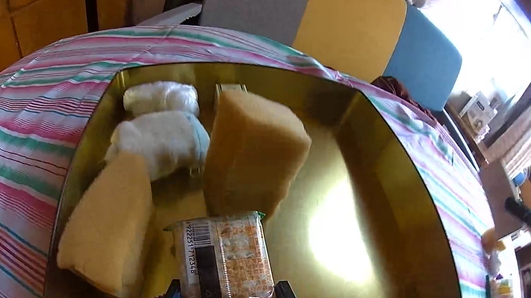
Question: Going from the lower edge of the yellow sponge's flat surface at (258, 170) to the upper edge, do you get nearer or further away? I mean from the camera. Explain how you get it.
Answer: Normal (right, down, forward): (0.19, 0.64, -0.75)
Result: nearer

